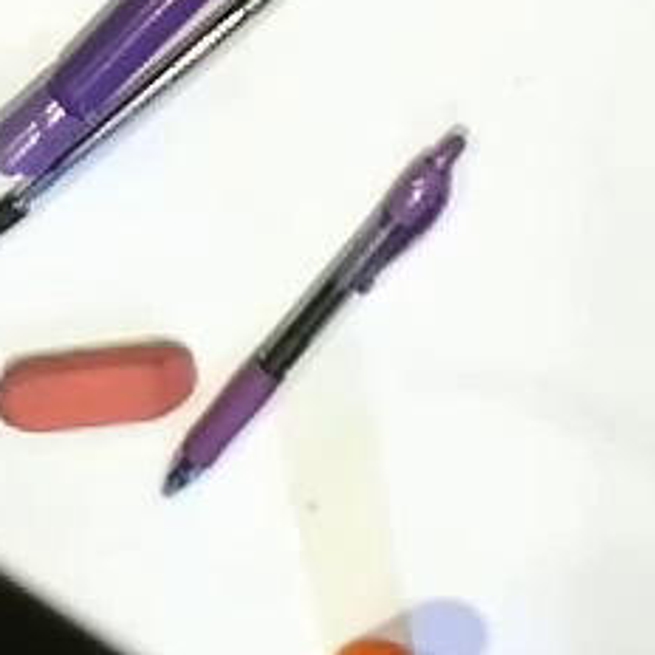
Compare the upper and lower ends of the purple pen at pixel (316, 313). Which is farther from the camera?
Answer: The lower end.
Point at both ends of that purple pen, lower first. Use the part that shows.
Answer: (164, 489) and (468, 136)
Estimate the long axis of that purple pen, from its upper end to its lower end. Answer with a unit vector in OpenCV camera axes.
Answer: x=-0.61, y=0.70, z=0.36
